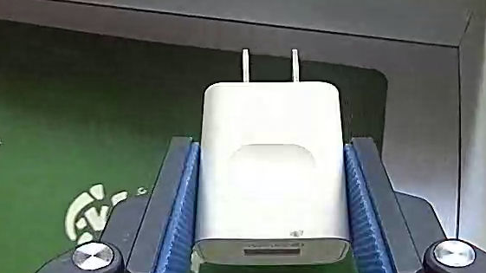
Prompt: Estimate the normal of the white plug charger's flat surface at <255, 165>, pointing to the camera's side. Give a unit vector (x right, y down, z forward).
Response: [-0.04, -0.47, -0.88]

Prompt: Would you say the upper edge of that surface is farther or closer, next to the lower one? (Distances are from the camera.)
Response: Farther.

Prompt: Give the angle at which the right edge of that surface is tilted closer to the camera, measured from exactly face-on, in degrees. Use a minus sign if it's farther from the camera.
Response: 2

